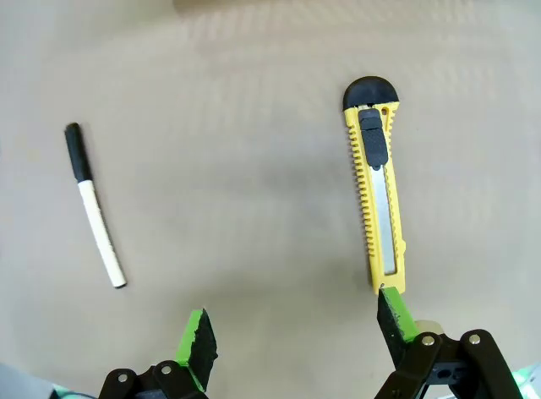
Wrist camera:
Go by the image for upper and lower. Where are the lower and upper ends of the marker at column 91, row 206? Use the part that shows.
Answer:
column 120, row 287 and column 71, row 123
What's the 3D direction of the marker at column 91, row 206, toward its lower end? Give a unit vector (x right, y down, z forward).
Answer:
[0.30, 0.95, 0.08]
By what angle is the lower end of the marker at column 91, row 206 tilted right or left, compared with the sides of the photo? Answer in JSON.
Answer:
{"direction": "right", "degrees": 17}
